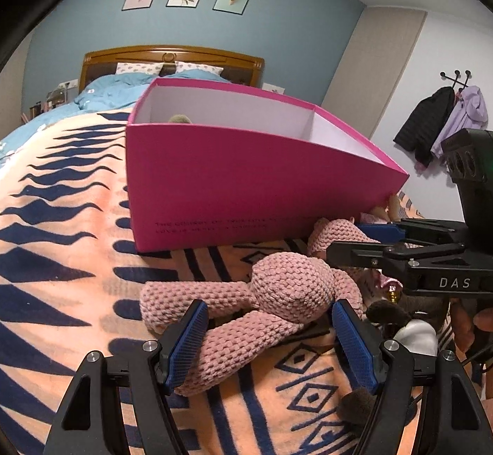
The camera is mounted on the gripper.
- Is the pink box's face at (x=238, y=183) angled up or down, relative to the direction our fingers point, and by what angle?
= 40 degrees down
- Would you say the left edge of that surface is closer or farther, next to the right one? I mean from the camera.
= closer
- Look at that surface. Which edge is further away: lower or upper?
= lower
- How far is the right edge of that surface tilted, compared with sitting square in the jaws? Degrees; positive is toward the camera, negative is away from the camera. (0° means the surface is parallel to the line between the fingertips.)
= -22
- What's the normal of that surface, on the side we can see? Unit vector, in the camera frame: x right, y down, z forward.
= x=0.30, y=0.71, z=-0.63
